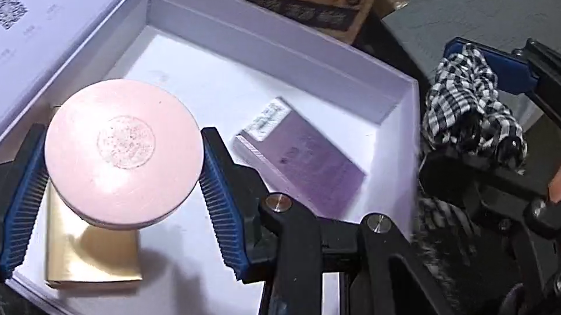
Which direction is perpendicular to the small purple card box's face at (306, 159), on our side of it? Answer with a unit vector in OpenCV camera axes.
x=0.37, y=-0.41, z=-0.84
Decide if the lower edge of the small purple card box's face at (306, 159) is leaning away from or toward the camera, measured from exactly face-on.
Toward
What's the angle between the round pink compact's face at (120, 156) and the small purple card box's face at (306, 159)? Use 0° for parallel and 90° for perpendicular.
5 degrees
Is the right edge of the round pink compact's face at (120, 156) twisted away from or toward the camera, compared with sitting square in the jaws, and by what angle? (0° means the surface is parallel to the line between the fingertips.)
Toward by 1 degree
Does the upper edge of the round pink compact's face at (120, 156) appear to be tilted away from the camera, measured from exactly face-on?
Yes
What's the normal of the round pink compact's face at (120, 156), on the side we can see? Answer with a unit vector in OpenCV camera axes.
x=0.38, y=-0.32, z=-0.87
